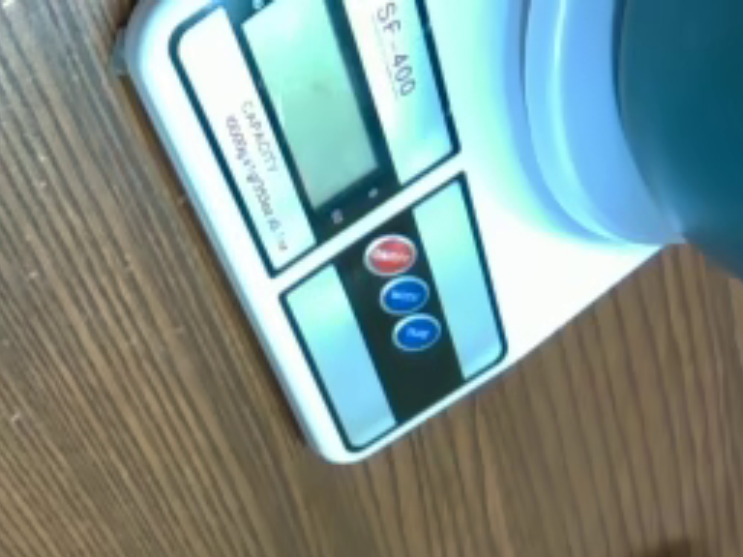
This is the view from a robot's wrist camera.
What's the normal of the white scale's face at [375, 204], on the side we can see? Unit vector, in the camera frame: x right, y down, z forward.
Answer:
(0.53, 0.41, -0.74)
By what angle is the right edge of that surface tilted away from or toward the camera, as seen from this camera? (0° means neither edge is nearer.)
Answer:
Away by 35°
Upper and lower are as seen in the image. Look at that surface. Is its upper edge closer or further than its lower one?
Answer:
Closer
